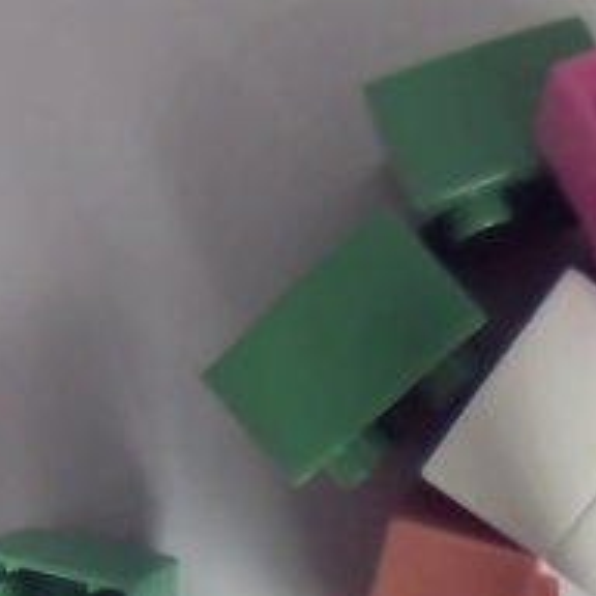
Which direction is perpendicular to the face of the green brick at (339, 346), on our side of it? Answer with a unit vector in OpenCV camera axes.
(-0.21, -0.14, -0.97)

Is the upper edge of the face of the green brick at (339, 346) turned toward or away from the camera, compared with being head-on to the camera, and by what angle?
Away by 4 degrees

